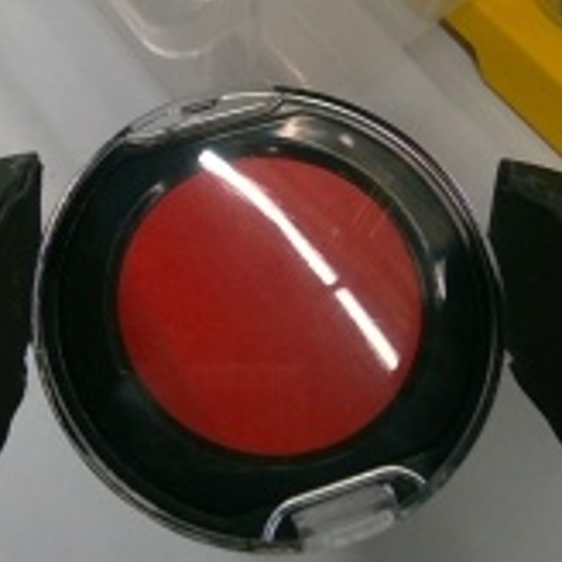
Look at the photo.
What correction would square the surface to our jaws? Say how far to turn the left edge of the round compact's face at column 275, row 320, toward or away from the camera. turn it 2 deg toward the camera
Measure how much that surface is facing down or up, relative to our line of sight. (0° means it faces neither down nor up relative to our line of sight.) 8 deg up
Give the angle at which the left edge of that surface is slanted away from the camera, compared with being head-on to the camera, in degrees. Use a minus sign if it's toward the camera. -5
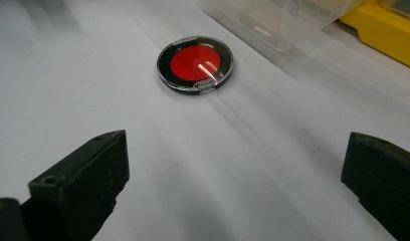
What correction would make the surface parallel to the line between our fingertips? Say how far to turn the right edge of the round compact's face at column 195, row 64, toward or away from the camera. turn it 3 deg away from the camera
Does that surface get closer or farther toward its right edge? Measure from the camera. closer
